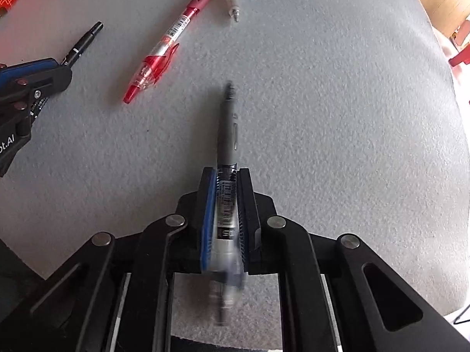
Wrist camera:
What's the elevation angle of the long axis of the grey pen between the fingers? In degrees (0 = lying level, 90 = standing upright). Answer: 3°
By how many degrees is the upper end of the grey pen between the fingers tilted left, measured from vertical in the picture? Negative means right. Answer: 0
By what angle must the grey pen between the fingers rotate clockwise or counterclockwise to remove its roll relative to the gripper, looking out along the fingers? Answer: 0°
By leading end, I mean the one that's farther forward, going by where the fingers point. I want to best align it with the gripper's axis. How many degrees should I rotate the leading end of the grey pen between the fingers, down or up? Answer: turn it 49° down
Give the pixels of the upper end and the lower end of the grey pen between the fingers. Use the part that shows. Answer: (x=227, y=82) and (x=226, y=324)
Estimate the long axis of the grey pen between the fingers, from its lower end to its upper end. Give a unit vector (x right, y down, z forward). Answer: (-0.01, -0.98, 0.21)
